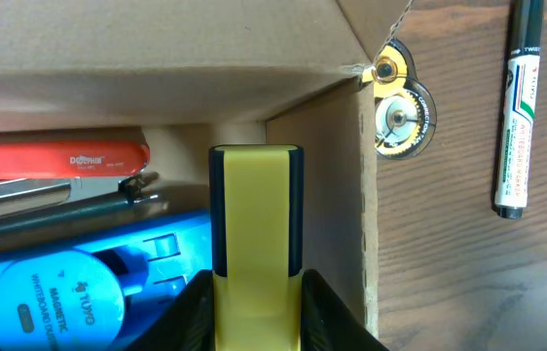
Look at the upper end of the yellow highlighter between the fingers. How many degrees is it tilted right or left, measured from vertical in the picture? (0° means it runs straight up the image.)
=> 0 degrees
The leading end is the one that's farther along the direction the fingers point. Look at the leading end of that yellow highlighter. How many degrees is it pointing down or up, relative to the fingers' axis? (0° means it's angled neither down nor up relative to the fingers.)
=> up by 70 degrees
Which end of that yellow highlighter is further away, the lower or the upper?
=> the lower end
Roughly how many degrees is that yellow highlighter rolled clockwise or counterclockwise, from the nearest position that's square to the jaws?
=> counterclockwise by 1 degree
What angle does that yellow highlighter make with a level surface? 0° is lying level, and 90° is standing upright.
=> 1 degree
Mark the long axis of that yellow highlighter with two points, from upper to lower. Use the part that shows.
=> <257, 145> and <257, 350>
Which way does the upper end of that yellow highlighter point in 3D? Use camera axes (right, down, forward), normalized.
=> x=0.00, y=-1.00, z=-0.10
